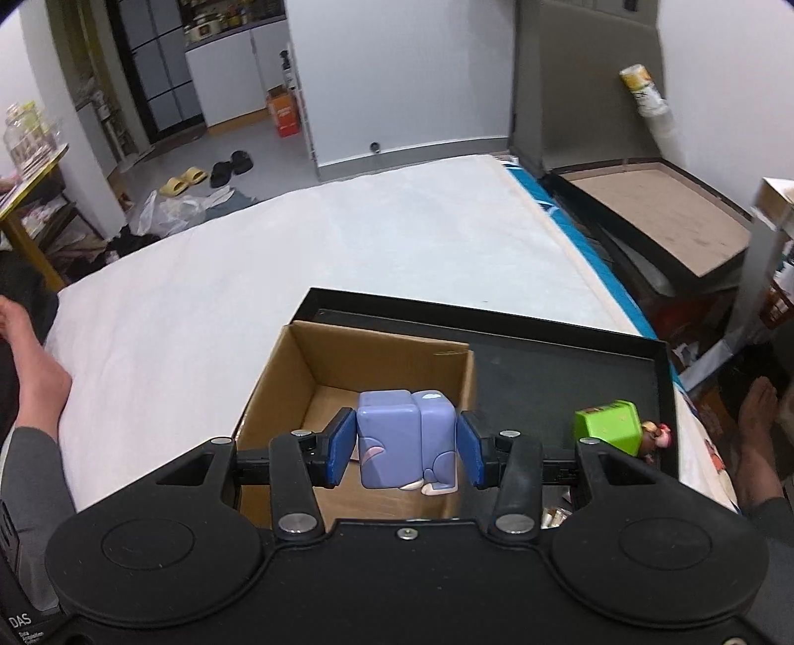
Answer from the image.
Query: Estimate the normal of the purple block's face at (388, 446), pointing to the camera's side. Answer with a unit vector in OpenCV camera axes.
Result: [-0.05, 0.07, -1.00]
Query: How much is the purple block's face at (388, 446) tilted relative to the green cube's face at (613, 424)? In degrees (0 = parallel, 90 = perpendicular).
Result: 41 degrees
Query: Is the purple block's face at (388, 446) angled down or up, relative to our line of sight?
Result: down
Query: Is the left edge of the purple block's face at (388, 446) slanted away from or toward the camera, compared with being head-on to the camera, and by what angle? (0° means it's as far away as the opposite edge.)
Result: away by 4 degrees
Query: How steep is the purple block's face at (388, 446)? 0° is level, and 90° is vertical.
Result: 43 degrees
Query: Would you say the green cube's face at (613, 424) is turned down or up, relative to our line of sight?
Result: up
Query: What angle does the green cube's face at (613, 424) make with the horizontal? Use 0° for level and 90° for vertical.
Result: 5 degrees
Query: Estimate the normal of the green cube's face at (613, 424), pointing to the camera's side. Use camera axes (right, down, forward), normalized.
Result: [-0.19, -0.59, -0.79]
